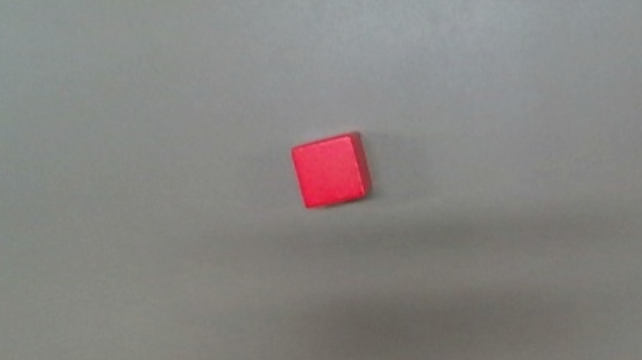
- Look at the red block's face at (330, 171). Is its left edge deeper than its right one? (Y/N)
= Y
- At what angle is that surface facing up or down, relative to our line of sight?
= down by 7 degrees
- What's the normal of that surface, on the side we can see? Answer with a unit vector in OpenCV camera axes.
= [-0.18, 0.13, -0.97]
